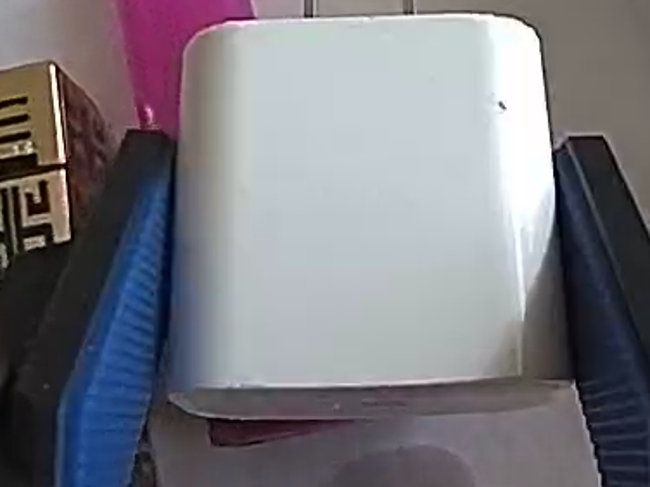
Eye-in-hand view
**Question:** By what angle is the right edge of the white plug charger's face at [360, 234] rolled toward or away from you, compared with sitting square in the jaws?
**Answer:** 1 deg toward

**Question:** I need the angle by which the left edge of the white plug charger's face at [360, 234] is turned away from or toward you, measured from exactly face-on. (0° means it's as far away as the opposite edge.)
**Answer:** 1 deg away

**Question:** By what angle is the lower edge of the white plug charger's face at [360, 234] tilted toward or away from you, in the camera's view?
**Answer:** 15 deg toward

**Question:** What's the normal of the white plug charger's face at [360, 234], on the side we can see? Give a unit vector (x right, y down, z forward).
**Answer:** x=-0.04, y=-0.25, z=-0.97

